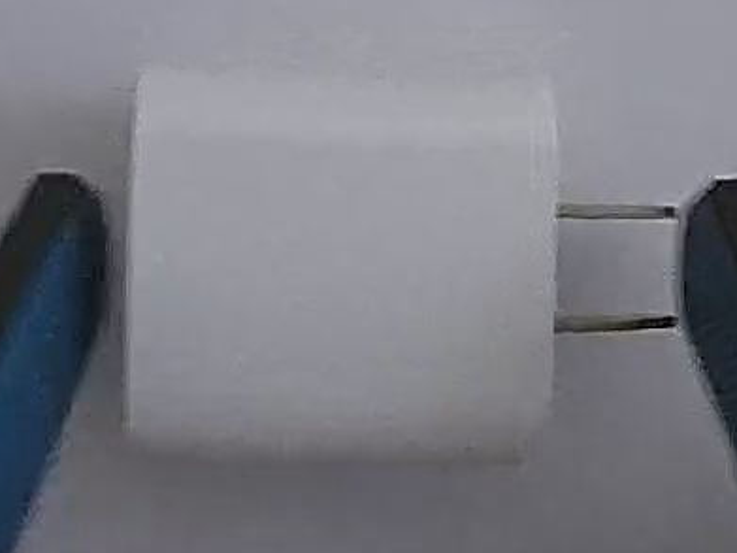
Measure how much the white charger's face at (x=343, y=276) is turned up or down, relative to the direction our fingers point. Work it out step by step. Normal (right, down, forward): x=0.00, y=0.08, z=-1.00
Fingers: x=0.01, y=-0.56, z=0.83
Result: up by 30 degrees
